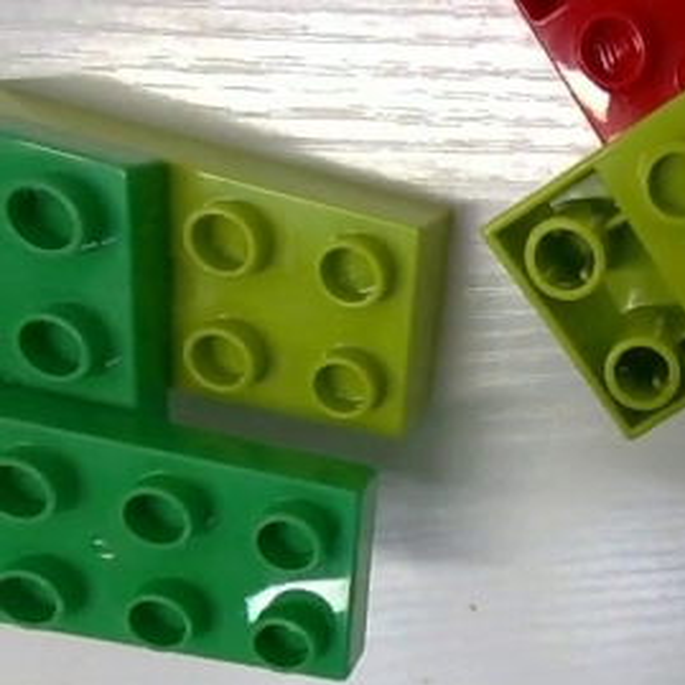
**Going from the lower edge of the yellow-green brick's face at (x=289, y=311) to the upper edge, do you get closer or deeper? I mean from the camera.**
closer

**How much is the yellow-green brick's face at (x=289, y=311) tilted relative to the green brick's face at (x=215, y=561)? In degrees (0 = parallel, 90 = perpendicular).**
1°

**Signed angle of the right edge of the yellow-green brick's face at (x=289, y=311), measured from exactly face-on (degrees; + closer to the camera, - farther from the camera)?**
18

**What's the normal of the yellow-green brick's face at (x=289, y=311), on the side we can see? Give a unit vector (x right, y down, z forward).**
[-0.26, 0.26, -0.93]

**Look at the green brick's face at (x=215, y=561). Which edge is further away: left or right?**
the left edge

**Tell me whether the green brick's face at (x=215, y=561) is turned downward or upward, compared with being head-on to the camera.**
downward

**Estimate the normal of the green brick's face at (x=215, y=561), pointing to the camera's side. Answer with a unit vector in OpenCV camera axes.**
[-0.29, 0.26, -0.92]

